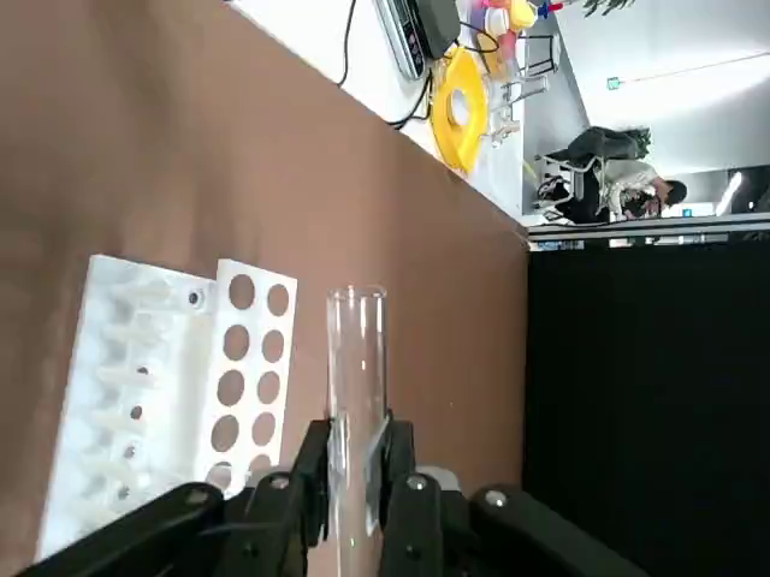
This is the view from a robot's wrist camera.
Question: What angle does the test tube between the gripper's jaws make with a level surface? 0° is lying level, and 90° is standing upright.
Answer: 2 deg

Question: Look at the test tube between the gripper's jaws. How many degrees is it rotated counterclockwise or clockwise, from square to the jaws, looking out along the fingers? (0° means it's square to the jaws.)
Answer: CW by 1 deg

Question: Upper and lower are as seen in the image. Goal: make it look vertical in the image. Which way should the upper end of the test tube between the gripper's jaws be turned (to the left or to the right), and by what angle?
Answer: turn it left by 1 deg

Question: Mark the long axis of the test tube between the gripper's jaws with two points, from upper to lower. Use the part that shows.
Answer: (360, 286) and (354, 576)

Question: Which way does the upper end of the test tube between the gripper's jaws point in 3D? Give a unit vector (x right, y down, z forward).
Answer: [0.02, -1.00, -0.03]

